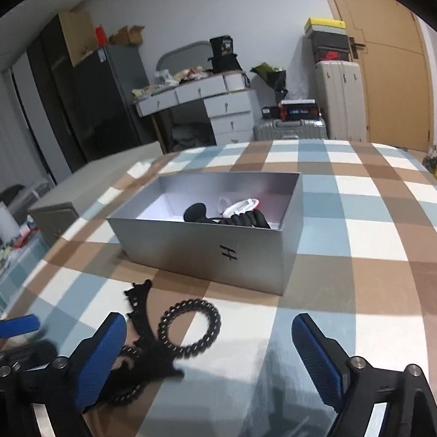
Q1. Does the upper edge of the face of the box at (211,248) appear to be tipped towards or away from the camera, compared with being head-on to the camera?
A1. Towards the camera.

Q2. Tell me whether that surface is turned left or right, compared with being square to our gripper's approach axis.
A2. Left.

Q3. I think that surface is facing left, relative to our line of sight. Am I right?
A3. Yes.

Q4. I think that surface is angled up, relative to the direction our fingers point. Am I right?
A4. No.

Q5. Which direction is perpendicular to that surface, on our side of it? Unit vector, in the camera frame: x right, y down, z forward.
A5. (-0.42, 0.55, -0.72)

